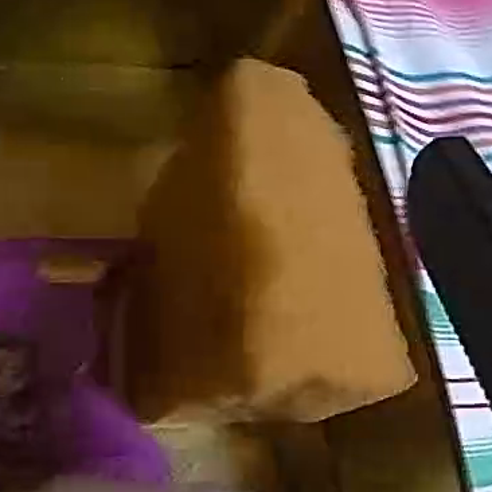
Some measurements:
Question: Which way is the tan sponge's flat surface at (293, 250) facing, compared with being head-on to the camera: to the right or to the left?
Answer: Right.

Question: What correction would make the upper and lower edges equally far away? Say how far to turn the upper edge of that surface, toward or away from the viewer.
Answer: Turn it toward the viewer by 22 deg.

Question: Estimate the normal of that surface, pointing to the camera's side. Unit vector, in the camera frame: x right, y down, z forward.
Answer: x=0.44, y=-0.33, z=-0.83

